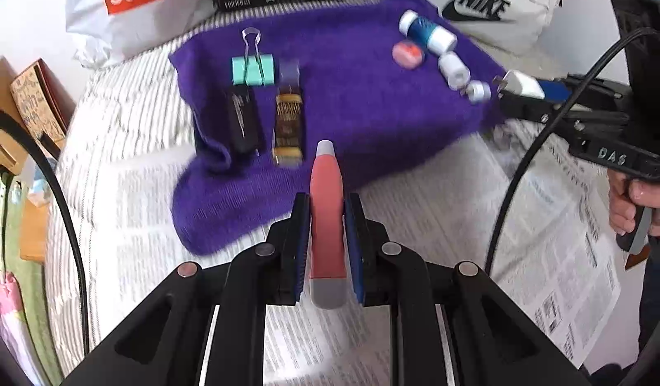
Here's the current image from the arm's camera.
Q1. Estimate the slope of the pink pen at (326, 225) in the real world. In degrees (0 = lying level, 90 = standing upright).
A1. 7 degrees

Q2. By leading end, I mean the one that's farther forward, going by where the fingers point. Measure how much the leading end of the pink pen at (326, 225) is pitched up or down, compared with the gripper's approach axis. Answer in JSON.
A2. {"direction": "up", "degrees": 43}

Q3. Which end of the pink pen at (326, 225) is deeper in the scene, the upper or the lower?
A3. Upper

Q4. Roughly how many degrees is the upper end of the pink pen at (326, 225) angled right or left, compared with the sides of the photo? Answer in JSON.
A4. {"direction": "left", "degrees": 1}

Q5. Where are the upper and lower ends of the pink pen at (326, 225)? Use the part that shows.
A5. (325, 140) and (328, 309)

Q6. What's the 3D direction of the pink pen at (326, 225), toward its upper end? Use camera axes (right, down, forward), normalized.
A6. (-0.02, -0.95, 0.32)

